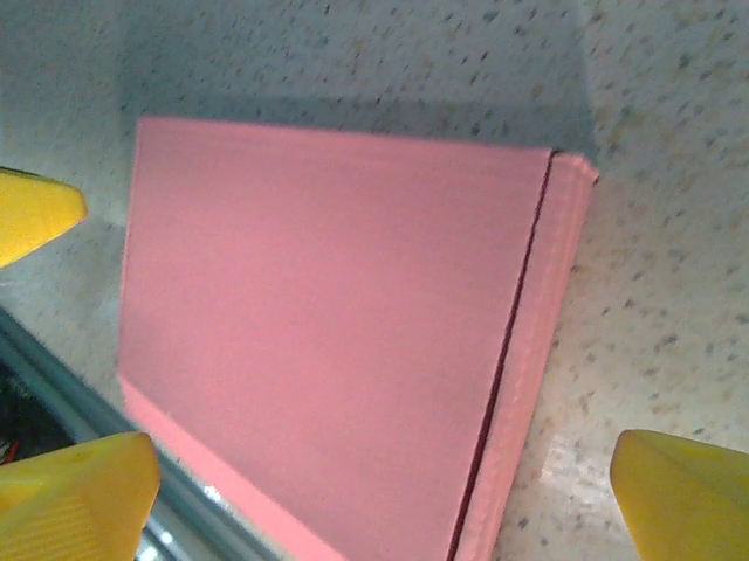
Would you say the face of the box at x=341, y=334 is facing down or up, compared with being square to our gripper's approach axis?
up

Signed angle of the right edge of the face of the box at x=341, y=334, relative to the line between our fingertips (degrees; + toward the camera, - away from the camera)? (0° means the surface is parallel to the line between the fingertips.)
35

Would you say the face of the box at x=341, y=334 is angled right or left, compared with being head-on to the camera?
left

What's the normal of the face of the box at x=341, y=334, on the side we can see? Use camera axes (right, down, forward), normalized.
x=-0.59, y=0.01, z=-0.81

